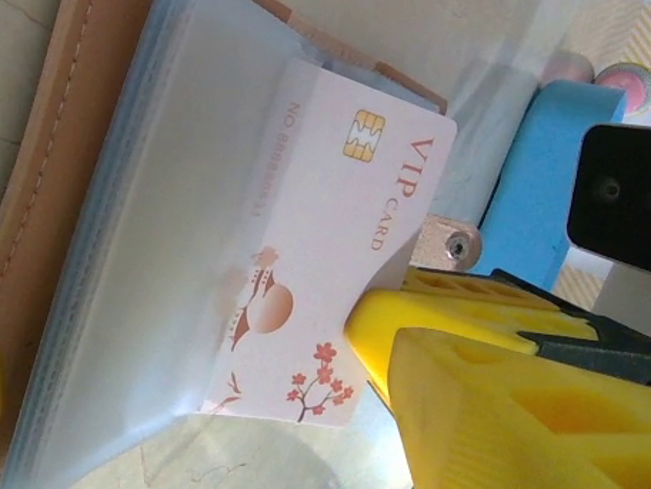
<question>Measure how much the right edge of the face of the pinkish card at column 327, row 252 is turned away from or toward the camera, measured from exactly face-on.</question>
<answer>away by 37°</answer>
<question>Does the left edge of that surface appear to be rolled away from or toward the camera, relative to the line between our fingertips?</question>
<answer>toward</answer>
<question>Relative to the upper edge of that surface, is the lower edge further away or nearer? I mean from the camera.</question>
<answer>further away</answer>
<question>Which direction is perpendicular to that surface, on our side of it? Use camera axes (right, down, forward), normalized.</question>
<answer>(0.55, 0.38, -0.74)</answer>
